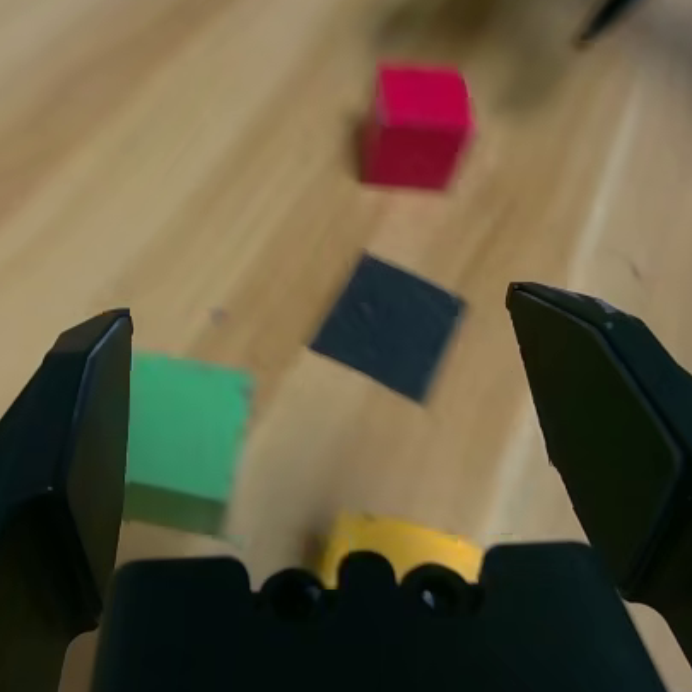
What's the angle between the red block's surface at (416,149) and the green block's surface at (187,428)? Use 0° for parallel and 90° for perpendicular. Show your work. Normal (right, down, forward): (-0.01, 0.85, -0.52)
Other normal: (0.16, -0.45, -0.88)
Result: 86°
